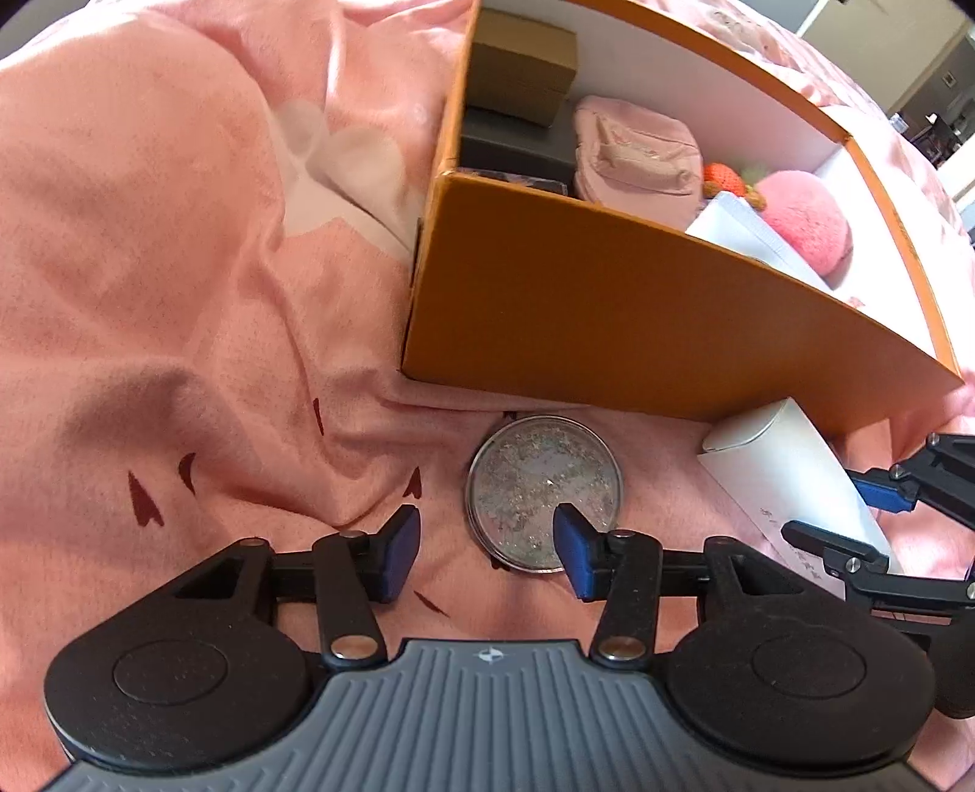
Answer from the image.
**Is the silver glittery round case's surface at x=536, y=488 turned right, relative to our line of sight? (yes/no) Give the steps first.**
Normal (right, down, forward): x=0.15, y=-0.25, z=-0.96
Result: yes

